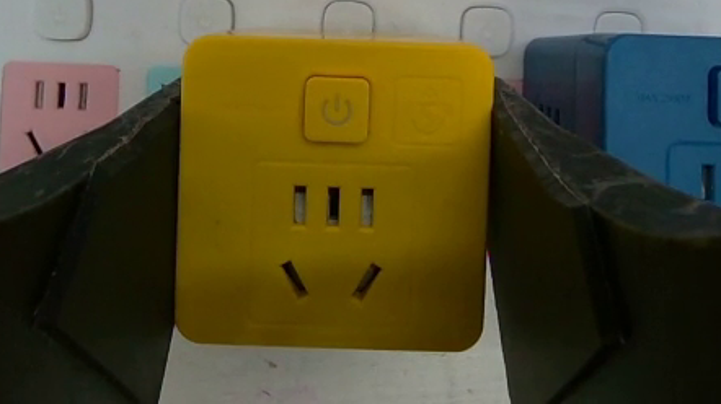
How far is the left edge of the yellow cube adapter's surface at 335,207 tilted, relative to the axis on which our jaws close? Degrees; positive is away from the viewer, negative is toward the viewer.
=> -2
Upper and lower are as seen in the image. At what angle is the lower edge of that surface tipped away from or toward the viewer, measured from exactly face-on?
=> 16° away
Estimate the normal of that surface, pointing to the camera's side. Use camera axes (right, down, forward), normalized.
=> x=0.02, y=0.27, z=-0.96
